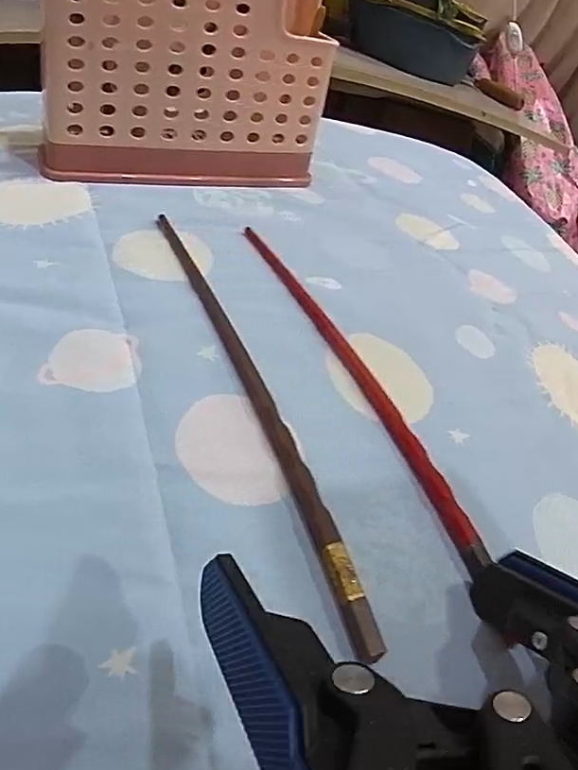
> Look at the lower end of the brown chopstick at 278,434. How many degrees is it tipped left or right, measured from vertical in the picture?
26° right
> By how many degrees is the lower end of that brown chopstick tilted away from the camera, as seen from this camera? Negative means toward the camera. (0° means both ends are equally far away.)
-40
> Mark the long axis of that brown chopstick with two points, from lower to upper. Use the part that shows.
373,661 and 159,215
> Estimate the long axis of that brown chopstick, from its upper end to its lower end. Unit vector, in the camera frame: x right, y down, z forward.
(0.40, 0.70, -0.59)
